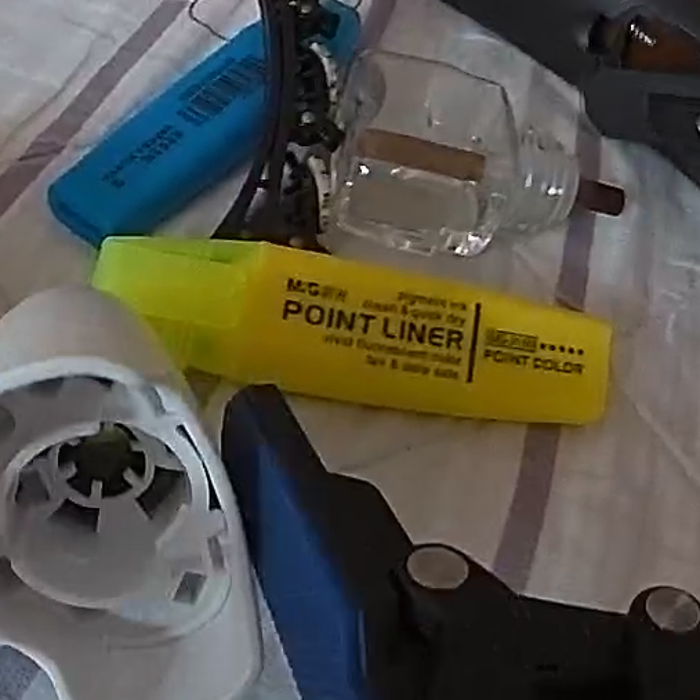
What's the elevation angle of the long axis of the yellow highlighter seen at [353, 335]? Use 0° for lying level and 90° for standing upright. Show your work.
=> Ends: right [610, 382]; left [92, 280]
Axis, left to right (right, down, forward): x=0.96, y=0.20, z=0.17
Up: x=0.23, y=-0.58, z=-0.78
Result: 2°
